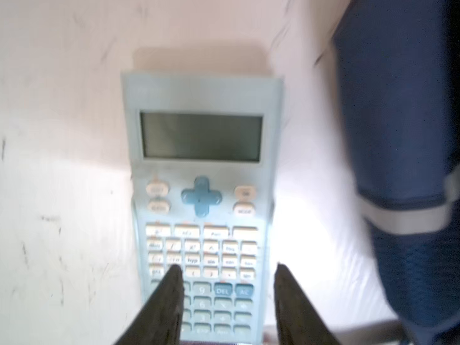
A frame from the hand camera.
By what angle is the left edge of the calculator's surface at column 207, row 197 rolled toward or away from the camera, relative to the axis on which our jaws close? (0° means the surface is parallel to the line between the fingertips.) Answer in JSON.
{"direction": "none", "degrees": 0}

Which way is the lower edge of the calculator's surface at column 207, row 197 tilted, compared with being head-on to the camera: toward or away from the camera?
away

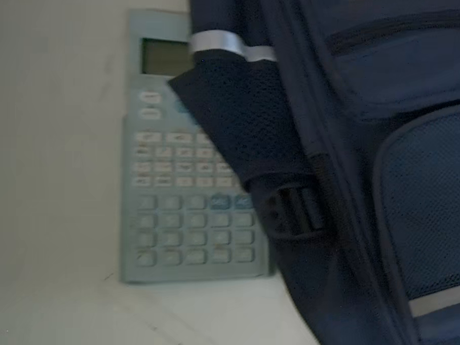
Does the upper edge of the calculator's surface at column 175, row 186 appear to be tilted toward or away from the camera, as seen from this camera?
away

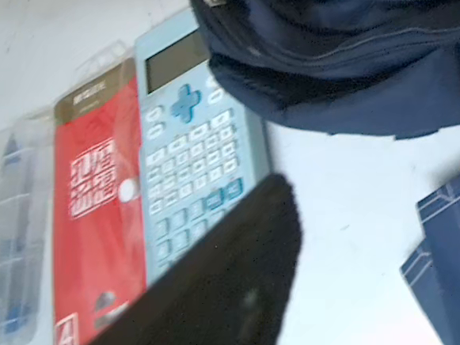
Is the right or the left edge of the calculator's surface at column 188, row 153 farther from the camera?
left

